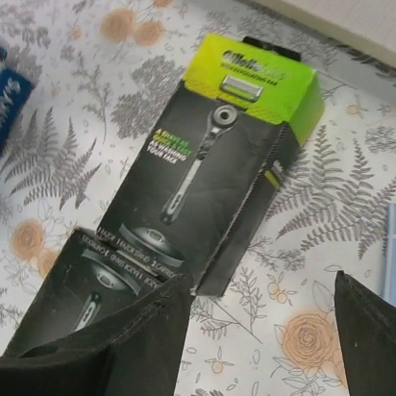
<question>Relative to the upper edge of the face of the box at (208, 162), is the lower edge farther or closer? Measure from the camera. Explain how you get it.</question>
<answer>Normal (right, down, forward): x=-0.40, y=-0.28, z=-0.88
Result: closer</answer>
